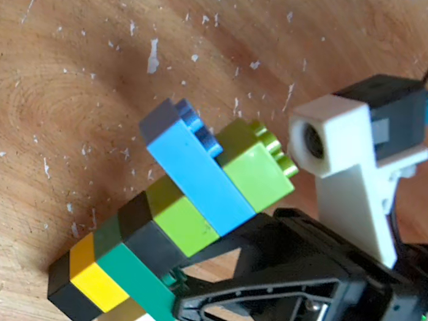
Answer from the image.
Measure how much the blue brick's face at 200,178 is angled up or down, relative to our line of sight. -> down by 39°
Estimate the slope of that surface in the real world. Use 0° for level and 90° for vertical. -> 50°
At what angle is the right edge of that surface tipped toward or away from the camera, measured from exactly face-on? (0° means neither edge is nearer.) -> away from the camera by 4°
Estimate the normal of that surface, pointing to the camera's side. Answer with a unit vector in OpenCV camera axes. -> (0.08, 0.60, -0.80)
